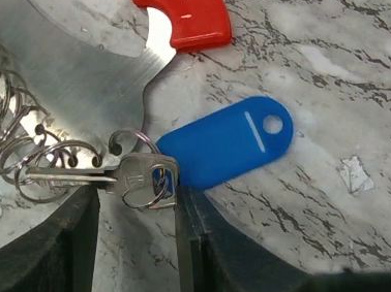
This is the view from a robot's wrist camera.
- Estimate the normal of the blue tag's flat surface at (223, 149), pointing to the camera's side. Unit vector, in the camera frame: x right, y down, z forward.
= [-0.20, -0.06, -0.98]
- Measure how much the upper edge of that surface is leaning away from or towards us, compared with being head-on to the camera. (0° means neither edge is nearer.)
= Away by 3 degrees.
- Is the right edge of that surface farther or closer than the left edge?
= Closer.
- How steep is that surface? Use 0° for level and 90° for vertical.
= 0 degrees.
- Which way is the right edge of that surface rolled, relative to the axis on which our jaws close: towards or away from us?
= Towards.
